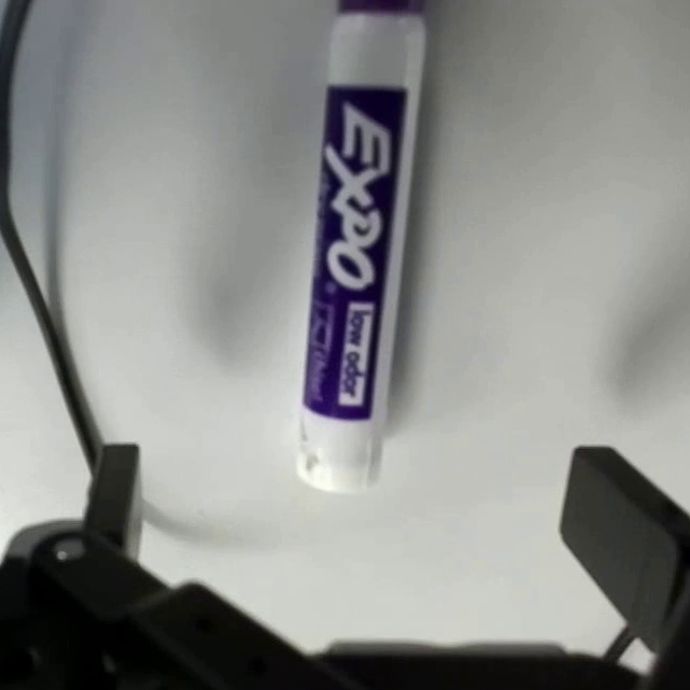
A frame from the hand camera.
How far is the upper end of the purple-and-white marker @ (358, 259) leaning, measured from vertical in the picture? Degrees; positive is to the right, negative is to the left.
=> 4
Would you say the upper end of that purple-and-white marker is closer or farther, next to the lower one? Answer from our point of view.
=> closer
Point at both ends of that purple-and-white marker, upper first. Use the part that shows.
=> (374, 0) and (344, 492)
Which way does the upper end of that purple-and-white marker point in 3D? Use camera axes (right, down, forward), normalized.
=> [0.05, -0.96, -0.27]
